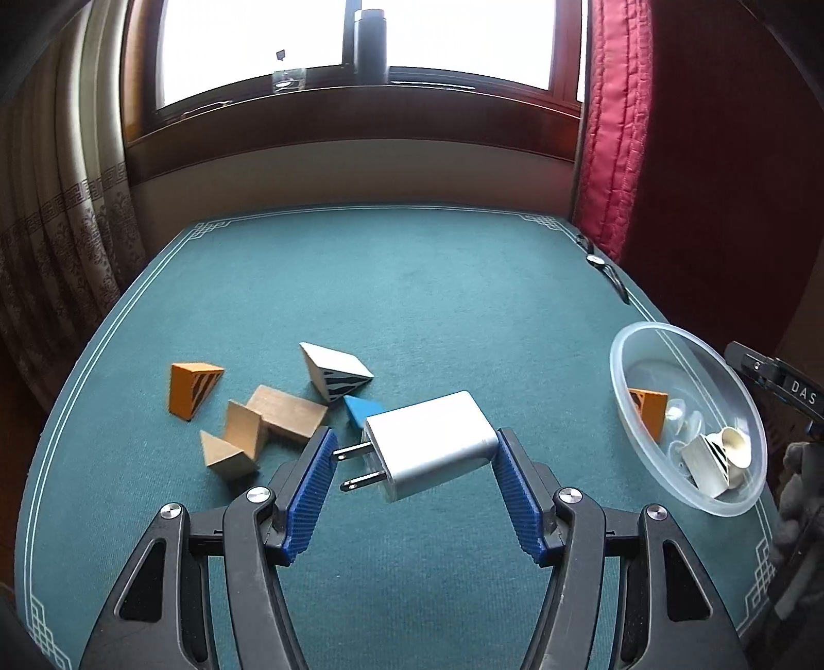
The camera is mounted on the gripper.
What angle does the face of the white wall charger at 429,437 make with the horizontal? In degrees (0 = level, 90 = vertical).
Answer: 2°.
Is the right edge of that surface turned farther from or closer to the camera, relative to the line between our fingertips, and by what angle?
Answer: Farther by 4°.
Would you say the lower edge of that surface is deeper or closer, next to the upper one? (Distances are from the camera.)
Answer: Closer.
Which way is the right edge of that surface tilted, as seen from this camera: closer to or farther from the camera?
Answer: Farther.
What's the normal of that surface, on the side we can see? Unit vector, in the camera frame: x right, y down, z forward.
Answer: [0.09, -0.72, -0.68]
